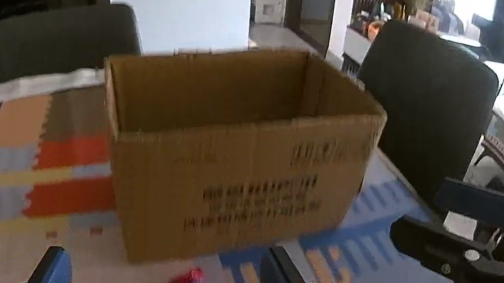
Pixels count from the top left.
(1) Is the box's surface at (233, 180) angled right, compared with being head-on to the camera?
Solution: yes
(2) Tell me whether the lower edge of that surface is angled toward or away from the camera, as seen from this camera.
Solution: away
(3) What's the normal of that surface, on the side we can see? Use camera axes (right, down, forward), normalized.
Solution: (0.32, 0.59, -0.74)
